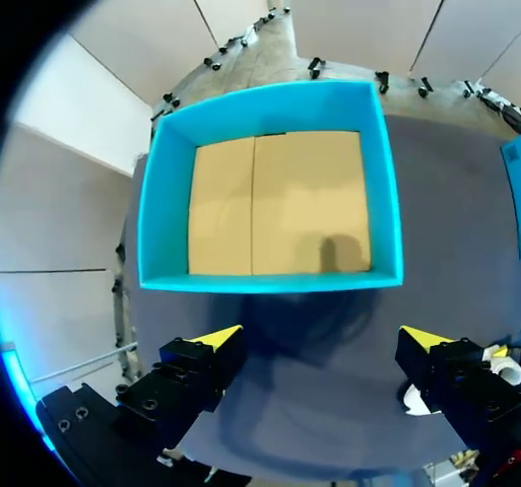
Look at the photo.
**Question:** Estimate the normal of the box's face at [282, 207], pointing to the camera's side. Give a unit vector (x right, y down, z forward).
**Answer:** (-0.29, -0.06, -0.96)

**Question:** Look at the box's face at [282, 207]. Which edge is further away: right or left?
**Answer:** left

